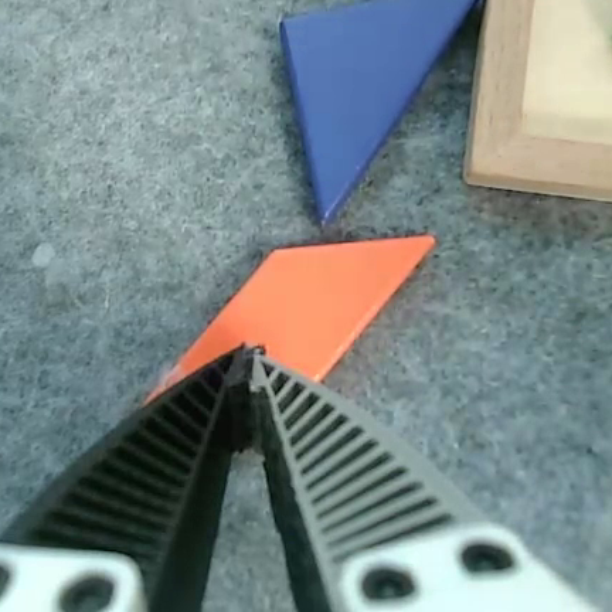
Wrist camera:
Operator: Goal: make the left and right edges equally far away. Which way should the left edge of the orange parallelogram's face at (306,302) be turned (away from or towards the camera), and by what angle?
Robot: Turn it towards the camera by 5 degrees.
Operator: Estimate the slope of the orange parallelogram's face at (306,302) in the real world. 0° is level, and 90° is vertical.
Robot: 1 degree.
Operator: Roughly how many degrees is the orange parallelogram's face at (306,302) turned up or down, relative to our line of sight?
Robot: Up by 7 degrees.
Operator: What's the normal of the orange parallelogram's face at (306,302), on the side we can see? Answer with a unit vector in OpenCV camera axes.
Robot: (-0.09, -0.12, -0.99)
